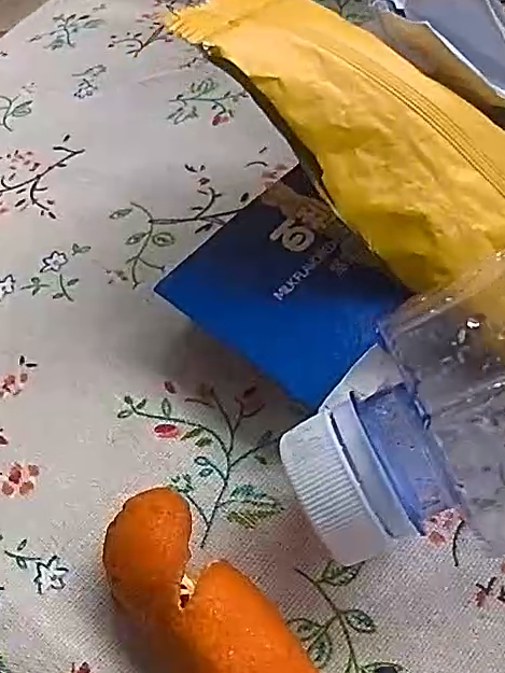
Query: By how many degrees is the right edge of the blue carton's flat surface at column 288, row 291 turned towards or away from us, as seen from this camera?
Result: Towards by 5 deg.
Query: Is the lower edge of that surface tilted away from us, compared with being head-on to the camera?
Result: Nope.
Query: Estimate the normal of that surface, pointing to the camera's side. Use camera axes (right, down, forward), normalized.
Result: (-0.12, -0.49, -0.86)
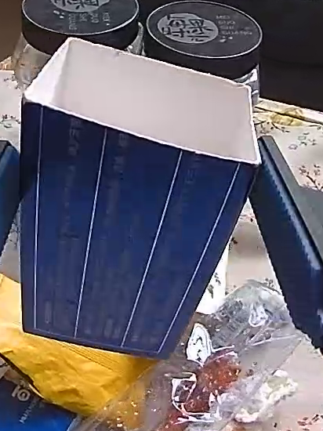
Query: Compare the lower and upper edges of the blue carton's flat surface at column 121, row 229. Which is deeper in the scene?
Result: Lower.
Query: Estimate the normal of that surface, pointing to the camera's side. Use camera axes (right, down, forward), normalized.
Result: (-0.03, 0.73, -0.68)
